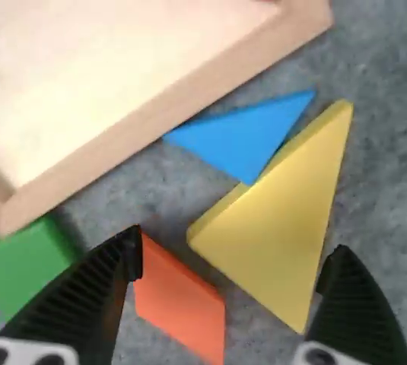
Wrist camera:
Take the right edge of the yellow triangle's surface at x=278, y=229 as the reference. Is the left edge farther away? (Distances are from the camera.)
No.
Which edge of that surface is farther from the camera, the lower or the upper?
Lower.
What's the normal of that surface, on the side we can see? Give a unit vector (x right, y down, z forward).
[0.17, 0.42, -0.89]
